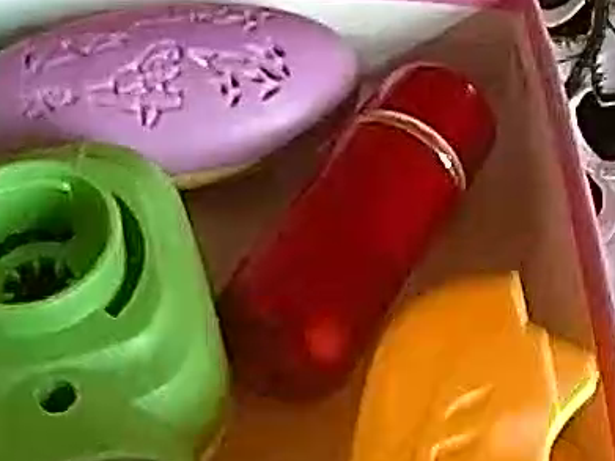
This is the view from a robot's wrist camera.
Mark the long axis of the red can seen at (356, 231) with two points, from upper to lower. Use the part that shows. (461, 74) and (254, 390)
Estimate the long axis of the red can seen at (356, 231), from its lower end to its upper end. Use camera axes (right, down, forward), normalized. x=0.49, y=-0.71, z=0.50
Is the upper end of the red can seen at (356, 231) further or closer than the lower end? further
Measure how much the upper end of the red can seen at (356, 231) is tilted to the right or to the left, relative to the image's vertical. 33 degrees right
